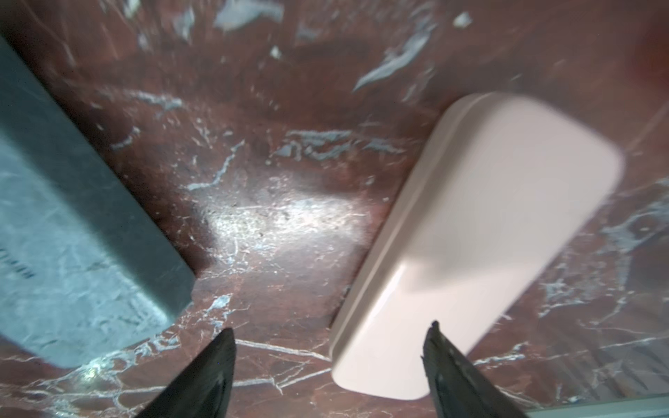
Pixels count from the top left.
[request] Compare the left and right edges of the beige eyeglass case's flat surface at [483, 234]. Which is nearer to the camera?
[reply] left
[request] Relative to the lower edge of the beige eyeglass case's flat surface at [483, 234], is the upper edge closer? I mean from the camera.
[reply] yes
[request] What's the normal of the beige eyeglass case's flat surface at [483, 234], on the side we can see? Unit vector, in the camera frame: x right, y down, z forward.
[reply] (0.08, 0.42, -0.90)
